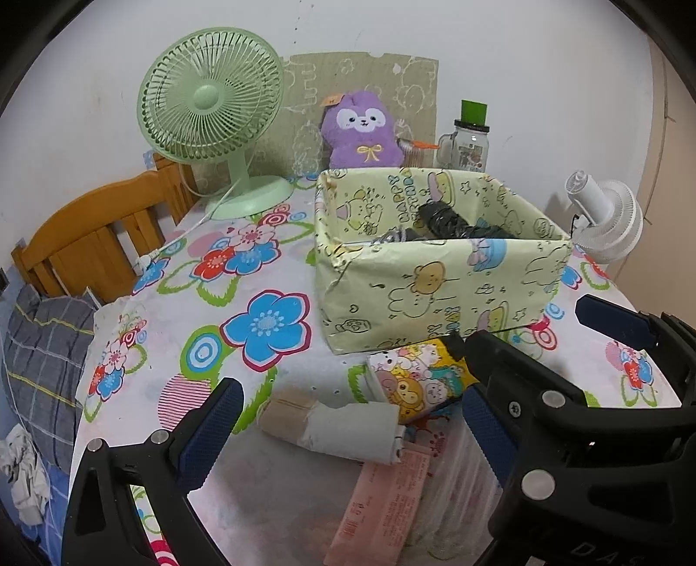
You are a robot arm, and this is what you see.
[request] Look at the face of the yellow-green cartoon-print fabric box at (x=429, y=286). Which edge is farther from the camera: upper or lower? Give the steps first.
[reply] Normal (right, down, forward): (0.13, 0.66, -0.74)
Result: the lower edge
